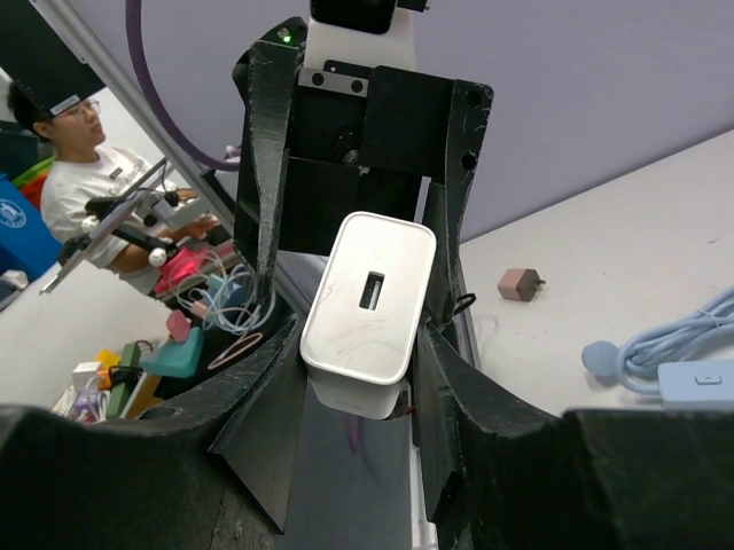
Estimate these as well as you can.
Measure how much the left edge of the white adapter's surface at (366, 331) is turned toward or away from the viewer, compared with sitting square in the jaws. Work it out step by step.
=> Normal (right, down, forward): x=0.05, y=-0.36, z=-0.93
Line between the fingertips: x=1.00, y=0.00, z=-0.03
Result: 5° toward
